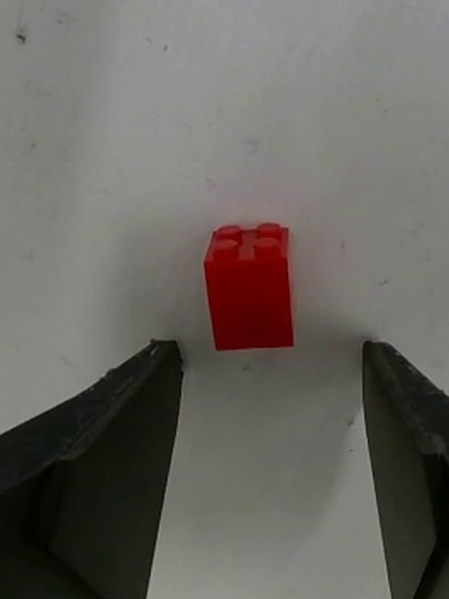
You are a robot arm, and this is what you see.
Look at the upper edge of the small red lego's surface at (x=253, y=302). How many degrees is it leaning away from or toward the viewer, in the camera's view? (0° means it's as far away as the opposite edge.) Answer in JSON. {"direction": "toward", "degrees": 32}
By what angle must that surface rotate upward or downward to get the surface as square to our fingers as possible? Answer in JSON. {"turn": "down", "degrees": 21}
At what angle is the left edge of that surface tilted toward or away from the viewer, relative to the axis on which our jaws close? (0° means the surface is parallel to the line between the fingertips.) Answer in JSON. {"direction": "toward", "degrees": 2}
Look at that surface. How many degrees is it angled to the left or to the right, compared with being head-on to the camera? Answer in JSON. {"direction": "left", "degrees": 1}
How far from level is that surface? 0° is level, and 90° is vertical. 5 deg
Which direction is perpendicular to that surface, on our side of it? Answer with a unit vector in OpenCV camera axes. x=-0.04, y=0.52, z=-0.85
